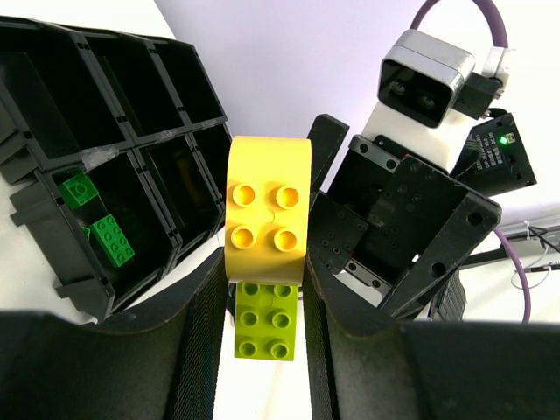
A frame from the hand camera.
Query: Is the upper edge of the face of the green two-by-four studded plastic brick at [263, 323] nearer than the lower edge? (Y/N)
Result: Y
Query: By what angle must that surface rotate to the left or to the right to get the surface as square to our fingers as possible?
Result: turn it 3 degrees left
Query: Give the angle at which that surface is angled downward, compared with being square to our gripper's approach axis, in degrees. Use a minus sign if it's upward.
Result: -44
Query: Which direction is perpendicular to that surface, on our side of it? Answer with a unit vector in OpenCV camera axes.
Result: [0.03, 0.10, -0.99]
